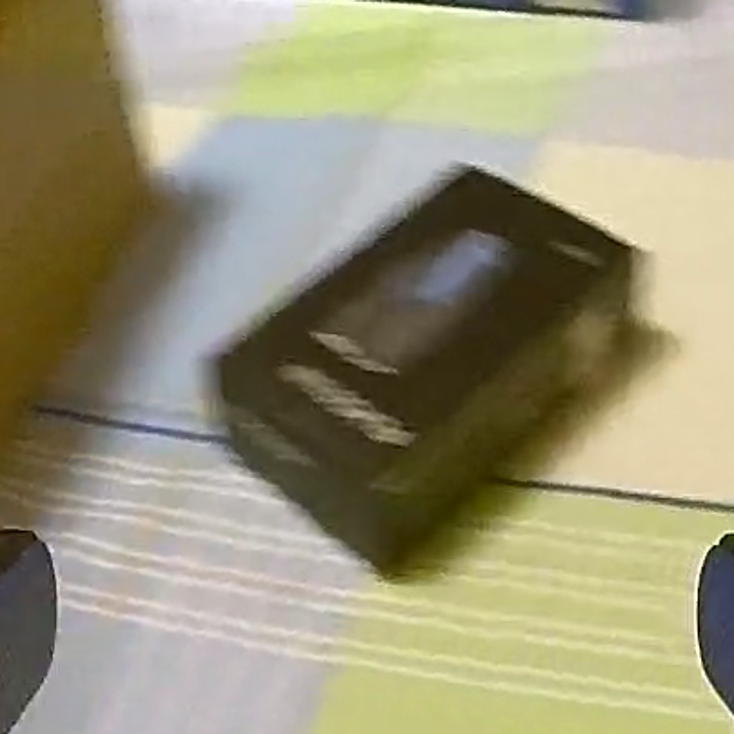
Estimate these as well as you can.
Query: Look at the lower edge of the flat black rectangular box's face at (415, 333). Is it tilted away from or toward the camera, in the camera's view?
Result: toward
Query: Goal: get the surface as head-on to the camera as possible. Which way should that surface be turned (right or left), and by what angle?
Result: turn it 7° right
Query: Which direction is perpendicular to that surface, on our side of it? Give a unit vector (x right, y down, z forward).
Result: (-0.11, -0.67, -0.73)
